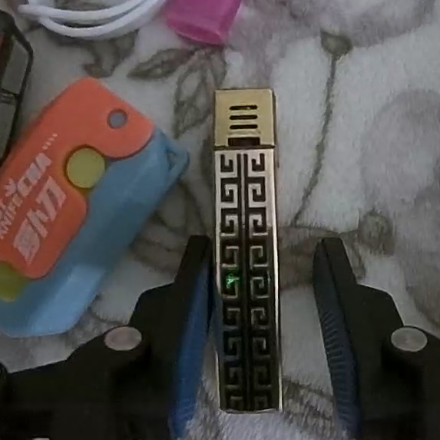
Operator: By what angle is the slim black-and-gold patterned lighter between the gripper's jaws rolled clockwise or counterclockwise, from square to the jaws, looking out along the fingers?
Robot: counterclockwise by 1 deg
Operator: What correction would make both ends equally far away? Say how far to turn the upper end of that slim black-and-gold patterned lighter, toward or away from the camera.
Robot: turn it toward the camera by 1 deg
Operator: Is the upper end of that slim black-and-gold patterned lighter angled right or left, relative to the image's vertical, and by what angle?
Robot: 0 deg
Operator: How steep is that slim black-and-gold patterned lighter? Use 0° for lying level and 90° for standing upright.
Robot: 1 deg
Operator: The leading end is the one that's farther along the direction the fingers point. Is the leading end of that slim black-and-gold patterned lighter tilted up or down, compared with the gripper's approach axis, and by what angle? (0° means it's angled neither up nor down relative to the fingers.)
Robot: up by 60 deg
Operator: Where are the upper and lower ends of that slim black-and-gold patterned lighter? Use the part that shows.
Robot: <246, 88> and <247, 411>
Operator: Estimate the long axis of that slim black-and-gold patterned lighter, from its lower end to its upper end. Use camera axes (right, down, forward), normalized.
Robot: x=0.01, y=-1.00, z=0.07
